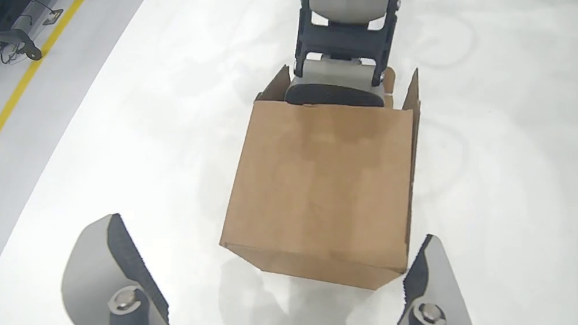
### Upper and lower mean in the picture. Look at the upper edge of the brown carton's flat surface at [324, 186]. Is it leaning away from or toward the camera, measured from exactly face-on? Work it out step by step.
Normal (right, down, forward): (-0.14, -0.45, -0.88)
Result: Away from the camera

